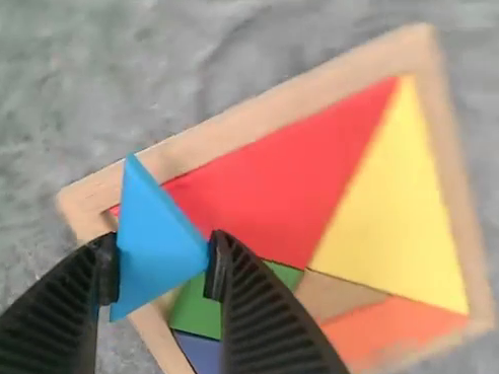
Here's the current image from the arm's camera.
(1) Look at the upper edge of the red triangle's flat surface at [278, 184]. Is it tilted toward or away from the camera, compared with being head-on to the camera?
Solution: Toward
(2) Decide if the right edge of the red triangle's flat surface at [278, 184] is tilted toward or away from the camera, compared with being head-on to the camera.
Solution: Away
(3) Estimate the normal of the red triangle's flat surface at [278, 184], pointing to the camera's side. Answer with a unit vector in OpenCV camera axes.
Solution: x=0.30, y=0.36, z=-0.88
